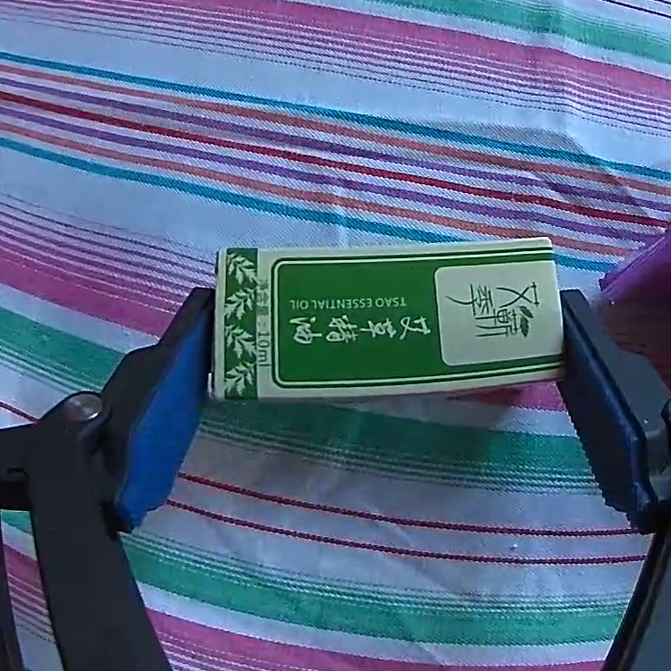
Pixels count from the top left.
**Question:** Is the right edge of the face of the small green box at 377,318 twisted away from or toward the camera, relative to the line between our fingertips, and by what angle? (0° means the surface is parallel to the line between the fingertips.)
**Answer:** 4° away

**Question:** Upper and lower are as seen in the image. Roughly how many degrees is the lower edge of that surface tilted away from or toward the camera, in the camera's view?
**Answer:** 14° toward

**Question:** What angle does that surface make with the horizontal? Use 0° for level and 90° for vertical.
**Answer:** 5°

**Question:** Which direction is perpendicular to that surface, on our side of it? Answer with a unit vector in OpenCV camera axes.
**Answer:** (-0.01, -0.22, -0.98)

